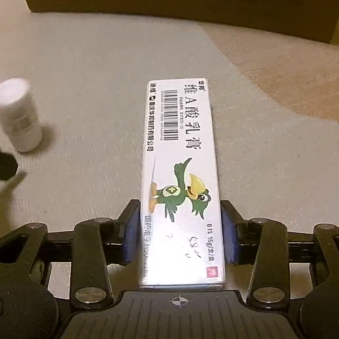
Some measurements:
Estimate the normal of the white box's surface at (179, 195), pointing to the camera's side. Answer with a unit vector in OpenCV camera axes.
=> [-0.07, -0.49, -0.87]
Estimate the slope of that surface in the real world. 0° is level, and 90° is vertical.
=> 1°.
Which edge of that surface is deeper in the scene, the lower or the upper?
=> Upper.
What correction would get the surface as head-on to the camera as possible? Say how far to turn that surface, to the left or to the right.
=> Turn it right by 3°.
